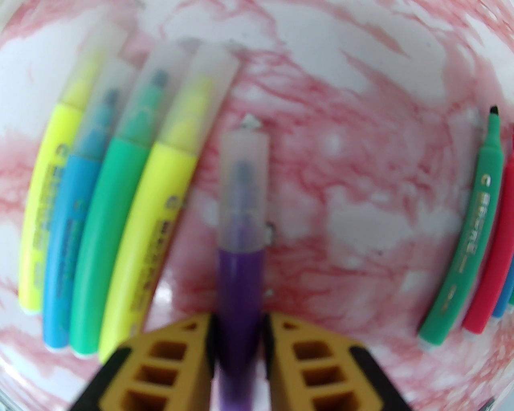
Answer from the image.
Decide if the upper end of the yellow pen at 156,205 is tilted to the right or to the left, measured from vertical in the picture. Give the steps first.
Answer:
Ends: upper 222,48; lower 113,365
Result: To the right
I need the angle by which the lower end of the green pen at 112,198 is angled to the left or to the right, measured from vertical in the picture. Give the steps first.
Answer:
Ends: lower 80,357; upper 178,45
Result: To the left by 17 deg
